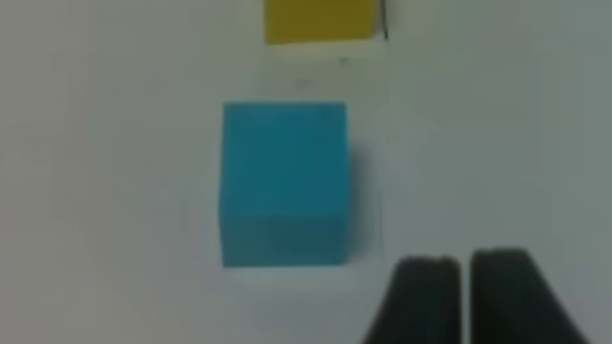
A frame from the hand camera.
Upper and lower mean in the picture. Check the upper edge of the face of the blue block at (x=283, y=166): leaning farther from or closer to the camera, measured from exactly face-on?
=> Farther
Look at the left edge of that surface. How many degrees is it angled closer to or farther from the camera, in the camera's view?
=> 2° farther
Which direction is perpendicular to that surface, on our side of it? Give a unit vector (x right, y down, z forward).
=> [-0.02, -0.47, -0.88]
